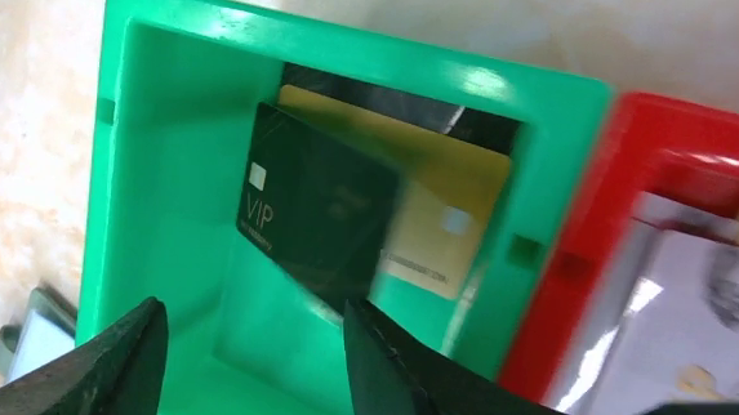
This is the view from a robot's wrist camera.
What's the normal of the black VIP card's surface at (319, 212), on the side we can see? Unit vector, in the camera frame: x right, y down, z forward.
[-0.60, 0.09, -0.80]

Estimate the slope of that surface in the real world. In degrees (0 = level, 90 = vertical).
19°

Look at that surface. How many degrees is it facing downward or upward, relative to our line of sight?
8° down

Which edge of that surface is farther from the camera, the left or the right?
left

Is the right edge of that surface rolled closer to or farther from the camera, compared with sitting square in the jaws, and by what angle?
47° closer

